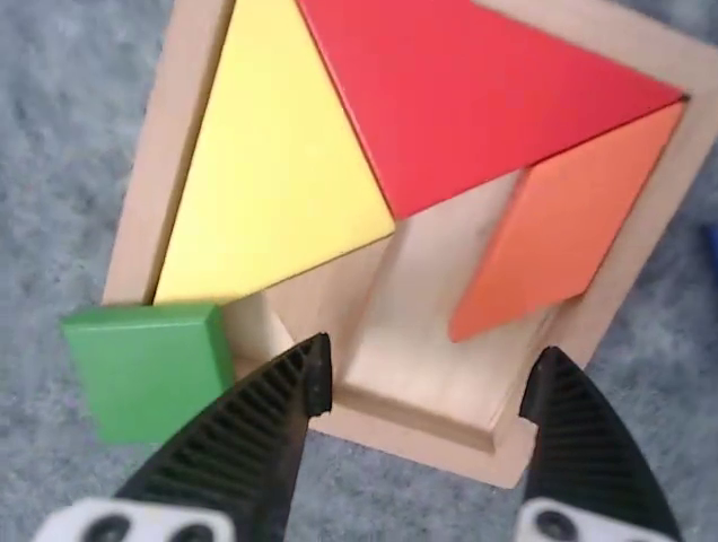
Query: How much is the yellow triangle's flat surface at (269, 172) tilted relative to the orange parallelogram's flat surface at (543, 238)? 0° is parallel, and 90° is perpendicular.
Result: 2 deg
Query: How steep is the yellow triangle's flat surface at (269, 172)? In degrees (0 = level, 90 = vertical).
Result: 2 deg
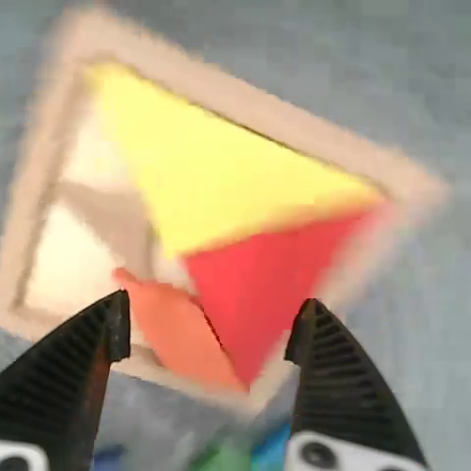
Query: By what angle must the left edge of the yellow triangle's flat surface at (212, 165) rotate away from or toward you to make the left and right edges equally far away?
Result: turn it 4 deg toward me
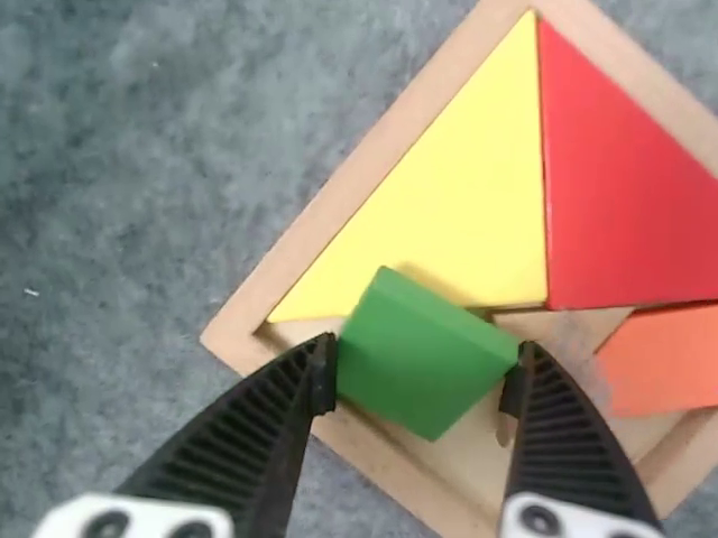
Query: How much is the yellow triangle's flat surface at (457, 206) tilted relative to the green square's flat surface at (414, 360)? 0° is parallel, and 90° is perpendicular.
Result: 26 deg
